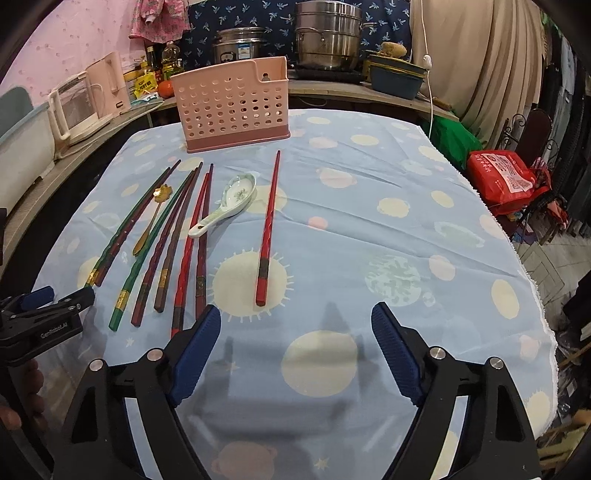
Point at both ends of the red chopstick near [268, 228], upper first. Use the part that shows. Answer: [279, 150] and [259, 306]
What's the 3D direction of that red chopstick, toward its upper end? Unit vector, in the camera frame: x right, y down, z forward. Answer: (0.01, -0.74, 0.67)
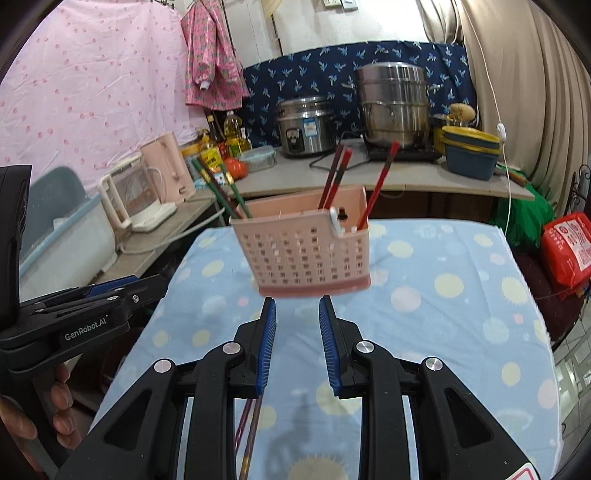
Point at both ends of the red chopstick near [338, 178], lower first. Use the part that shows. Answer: [326, 209] and [350, 148]
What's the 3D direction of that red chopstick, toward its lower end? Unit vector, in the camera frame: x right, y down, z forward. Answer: (-0.25, 0.74, 0.63)
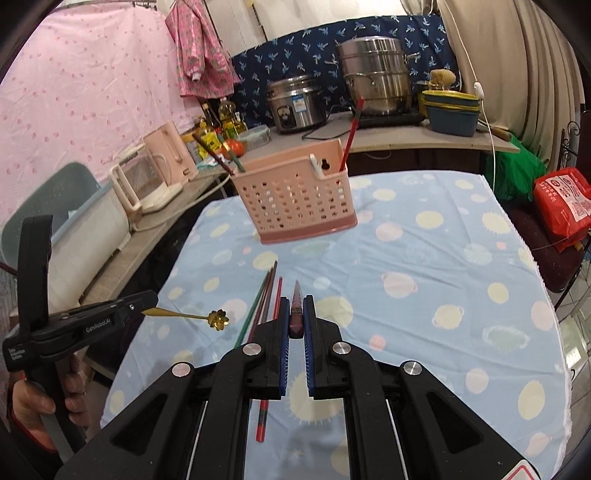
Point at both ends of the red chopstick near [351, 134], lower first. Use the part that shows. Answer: [340, 171] and [362, 97]
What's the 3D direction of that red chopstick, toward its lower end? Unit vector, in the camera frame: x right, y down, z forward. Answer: (-0.21, 0.82, 0.53)
